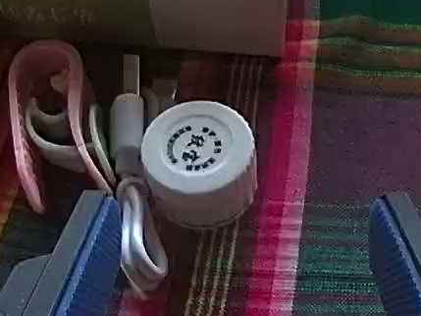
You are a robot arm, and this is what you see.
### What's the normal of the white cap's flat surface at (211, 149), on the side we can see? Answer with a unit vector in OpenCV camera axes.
x=-0.07, y=-0.55, z=-0.83

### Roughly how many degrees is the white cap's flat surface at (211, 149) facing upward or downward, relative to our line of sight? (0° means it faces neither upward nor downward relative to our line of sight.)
34 degrees up

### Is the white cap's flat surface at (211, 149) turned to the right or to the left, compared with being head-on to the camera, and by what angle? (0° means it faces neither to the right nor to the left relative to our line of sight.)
5 degrees left

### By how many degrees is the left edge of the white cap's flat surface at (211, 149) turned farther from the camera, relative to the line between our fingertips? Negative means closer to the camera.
2

